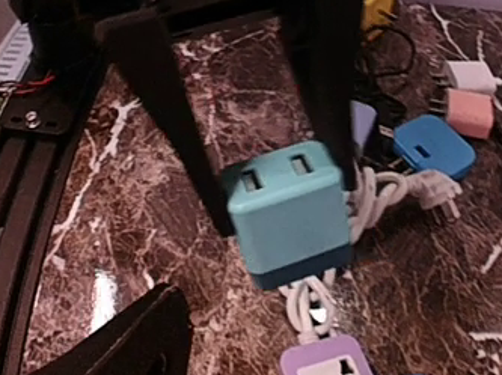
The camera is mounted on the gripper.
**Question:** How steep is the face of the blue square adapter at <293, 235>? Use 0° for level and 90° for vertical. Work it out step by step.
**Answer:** Normal (right, down, forward): [0.21, 0.56, -0.80]
Up: [0.01, -0.59, -0.81]
Result: 71°

